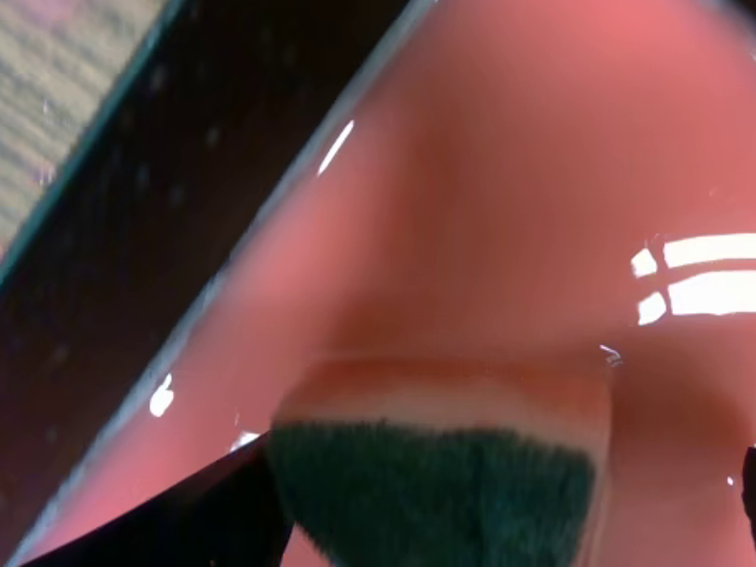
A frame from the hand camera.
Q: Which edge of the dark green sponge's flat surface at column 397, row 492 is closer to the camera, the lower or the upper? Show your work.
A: Normal (right, down, forward): x=-0.35, y=0.10, z=-0.93
Result: upper
